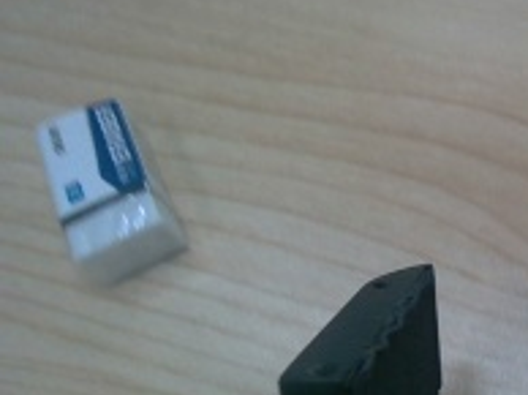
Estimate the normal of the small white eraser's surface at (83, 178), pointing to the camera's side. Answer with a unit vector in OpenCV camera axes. (-0.37, -0.61, -0.70)
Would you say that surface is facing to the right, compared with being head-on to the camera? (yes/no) No
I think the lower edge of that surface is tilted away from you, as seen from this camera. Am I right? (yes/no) No
